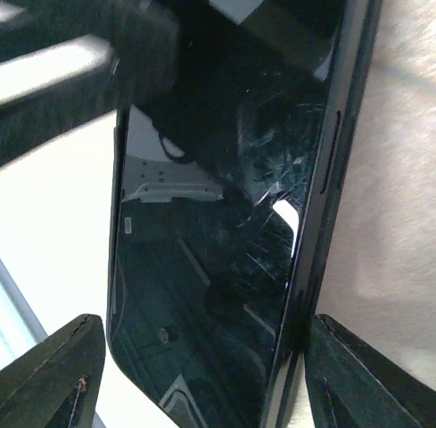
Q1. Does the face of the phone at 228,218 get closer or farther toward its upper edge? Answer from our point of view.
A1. closer

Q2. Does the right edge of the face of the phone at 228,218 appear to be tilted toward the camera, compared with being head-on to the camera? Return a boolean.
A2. true

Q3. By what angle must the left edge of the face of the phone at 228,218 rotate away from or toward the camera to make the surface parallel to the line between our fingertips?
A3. turn it toward the camera by 34 degrees

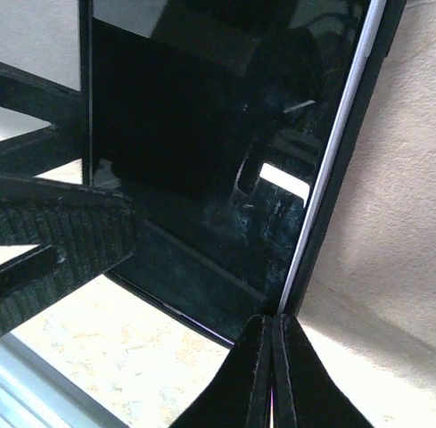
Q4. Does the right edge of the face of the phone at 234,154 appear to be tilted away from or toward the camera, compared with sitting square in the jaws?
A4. toward

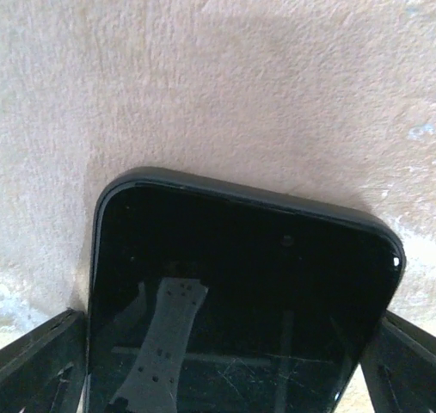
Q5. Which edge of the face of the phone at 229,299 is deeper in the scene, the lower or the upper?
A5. lower

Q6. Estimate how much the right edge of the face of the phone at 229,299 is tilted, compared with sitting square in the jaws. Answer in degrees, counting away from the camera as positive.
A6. -1

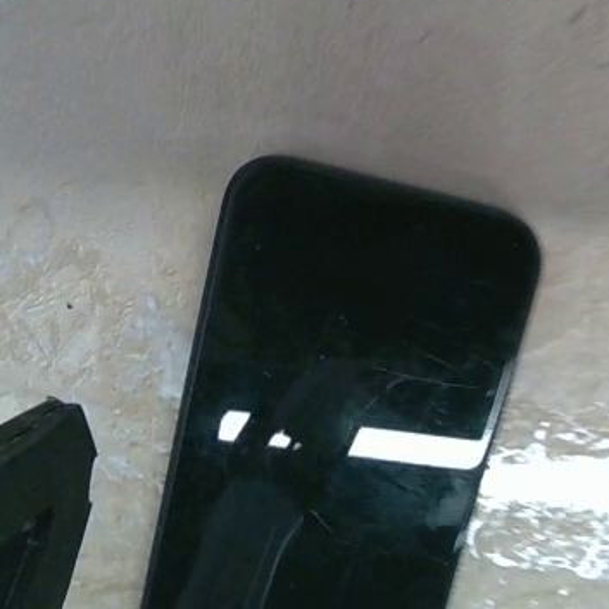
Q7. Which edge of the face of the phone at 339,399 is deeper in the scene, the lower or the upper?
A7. lower

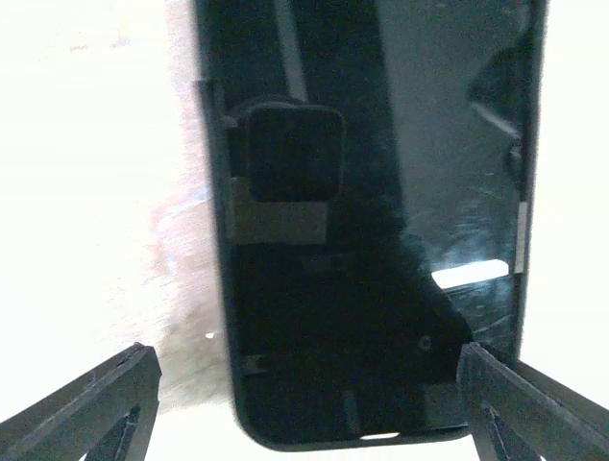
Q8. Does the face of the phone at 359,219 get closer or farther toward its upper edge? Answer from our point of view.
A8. closer

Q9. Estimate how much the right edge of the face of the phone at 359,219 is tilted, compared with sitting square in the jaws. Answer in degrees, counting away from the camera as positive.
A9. 5

